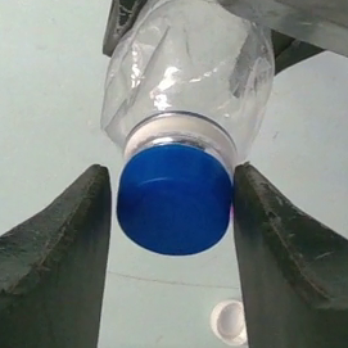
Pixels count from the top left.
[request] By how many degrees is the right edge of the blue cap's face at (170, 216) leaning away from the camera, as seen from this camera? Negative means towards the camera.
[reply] -5
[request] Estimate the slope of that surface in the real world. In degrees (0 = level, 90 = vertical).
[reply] 46°
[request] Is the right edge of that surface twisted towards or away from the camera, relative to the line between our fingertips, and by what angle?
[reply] towards the camera by 3°
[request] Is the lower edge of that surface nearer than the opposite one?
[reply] no
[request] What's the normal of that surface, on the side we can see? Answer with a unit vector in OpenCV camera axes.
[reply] (-0.06, 0.63, -0.78)
